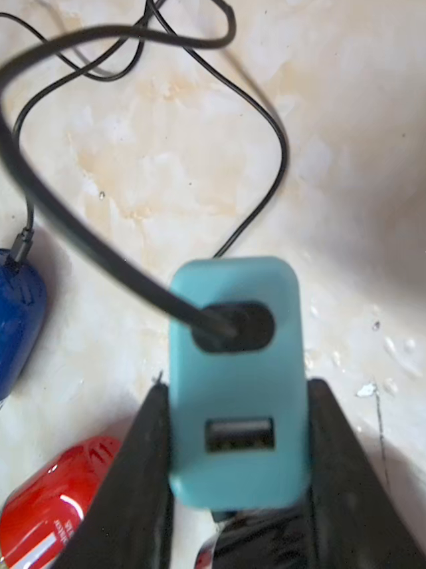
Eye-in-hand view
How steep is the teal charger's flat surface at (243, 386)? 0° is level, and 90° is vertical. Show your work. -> Normal (right, down, forward): (-0.10, -0.01, -0.99)
Up: (-0.50, 0.10, -0.86)
Result: 25 degrees.
